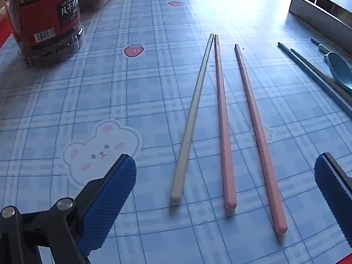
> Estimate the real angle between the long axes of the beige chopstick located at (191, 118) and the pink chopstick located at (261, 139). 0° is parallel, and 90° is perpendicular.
10 degrees
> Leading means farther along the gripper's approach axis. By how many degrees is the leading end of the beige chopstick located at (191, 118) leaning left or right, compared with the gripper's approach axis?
4 degrees right
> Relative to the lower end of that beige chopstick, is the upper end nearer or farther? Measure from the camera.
Farther
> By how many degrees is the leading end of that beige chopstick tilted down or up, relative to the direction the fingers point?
26 degrees up
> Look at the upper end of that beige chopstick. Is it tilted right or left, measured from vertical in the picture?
Right
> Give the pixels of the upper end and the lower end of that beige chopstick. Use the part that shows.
(211, 33) and (174, 204)
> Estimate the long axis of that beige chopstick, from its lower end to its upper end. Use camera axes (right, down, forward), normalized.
(0.21, -0.77, 0.60)
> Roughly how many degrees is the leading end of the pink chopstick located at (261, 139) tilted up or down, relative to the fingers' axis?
28 degrees up
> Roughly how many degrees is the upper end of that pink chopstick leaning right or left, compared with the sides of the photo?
14 degrees left
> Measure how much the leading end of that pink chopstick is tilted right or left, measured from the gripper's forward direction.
6 degrees left
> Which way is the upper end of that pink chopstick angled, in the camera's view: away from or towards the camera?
Away
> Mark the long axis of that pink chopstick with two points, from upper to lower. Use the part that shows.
(236, 44) and (282, 234)
